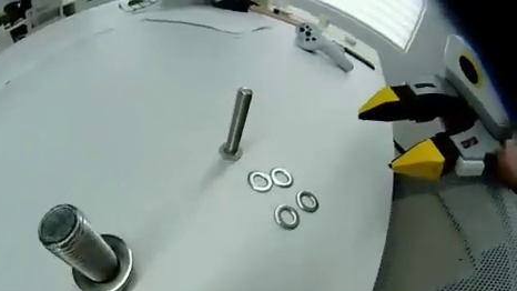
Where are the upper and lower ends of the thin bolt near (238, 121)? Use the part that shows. (246, 87) and (229, 156)
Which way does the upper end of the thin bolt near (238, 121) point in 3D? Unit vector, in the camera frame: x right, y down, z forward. [0.28, -0.70, -0.66]
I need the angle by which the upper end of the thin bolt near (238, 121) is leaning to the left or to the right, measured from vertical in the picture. right by 14°
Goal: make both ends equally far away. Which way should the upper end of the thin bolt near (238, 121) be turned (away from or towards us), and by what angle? turn it away from us by 38°
